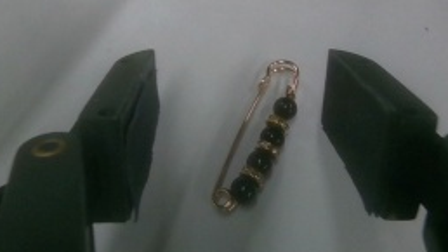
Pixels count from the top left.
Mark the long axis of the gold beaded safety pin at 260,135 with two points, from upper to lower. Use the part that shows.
291,62 and 228,213
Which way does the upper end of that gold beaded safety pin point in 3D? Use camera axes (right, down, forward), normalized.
[0.41, -0.81, 0.42]
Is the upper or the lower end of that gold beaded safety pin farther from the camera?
the upper end
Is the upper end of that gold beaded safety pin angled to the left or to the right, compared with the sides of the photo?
to the right
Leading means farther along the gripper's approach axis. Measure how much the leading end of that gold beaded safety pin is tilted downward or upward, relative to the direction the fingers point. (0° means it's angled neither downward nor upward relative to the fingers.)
upward by 36 degrees
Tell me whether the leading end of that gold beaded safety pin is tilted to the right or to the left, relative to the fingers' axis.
to the right
